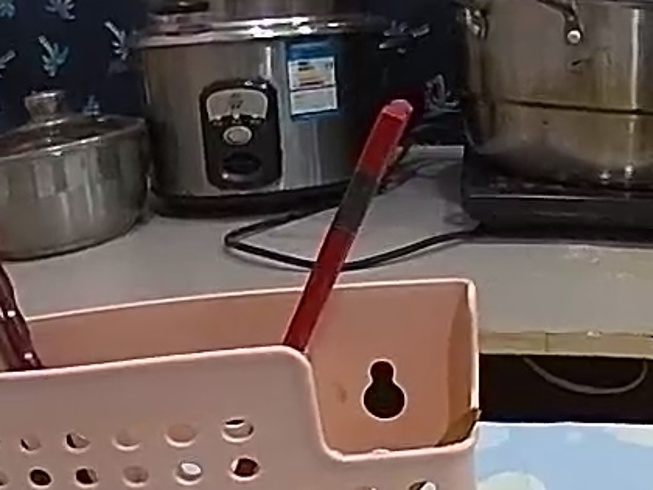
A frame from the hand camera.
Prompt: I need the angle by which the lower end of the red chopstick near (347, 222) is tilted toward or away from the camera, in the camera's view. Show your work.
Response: Ends: lower (292, 348); upper (404, 99)
Axis, upper to lower (right, down, forward): (-0.36, 0.87, 0.34)
Result: 19 degrees away from the camera

